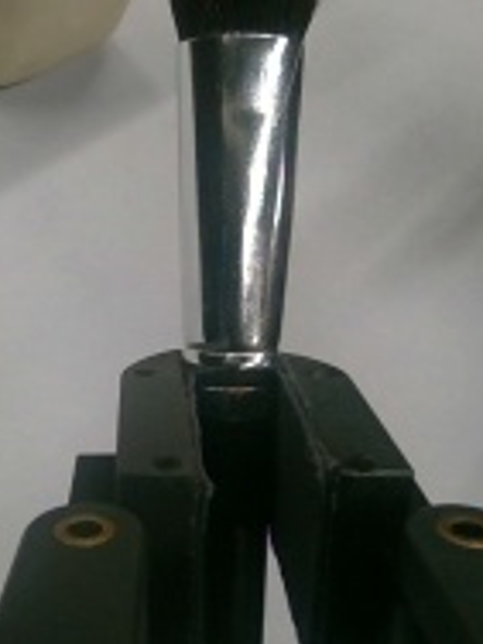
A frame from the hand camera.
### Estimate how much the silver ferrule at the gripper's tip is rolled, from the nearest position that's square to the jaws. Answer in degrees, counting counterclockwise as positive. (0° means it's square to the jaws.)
0

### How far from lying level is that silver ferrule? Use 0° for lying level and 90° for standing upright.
40 degrees

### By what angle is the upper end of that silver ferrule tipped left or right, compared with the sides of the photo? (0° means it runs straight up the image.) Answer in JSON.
{"direction": "right", "degrees": 2}

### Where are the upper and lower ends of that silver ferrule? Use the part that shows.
<243, 36> and <232, 365>

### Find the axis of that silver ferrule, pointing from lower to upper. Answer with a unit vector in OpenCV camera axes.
[0.03, -0.98, -0.18]

